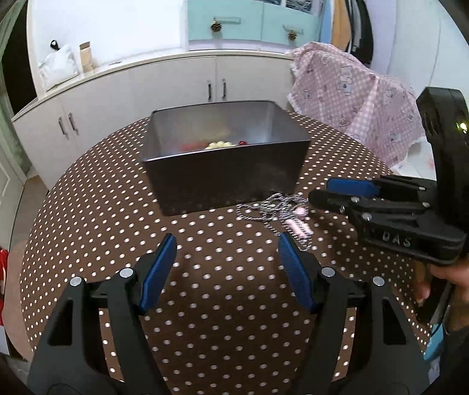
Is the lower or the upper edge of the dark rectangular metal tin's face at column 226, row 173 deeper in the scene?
the lower edge
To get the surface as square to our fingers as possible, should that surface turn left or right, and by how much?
turn it left by 15°
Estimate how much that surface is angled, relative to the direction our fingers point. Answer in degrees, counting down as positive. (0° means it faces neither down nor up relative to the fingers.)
32
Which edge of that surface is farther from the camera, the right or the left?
the right edge
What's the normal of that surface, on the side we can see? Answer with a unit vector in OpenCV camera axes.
[0.25, 0.75, -0.61]
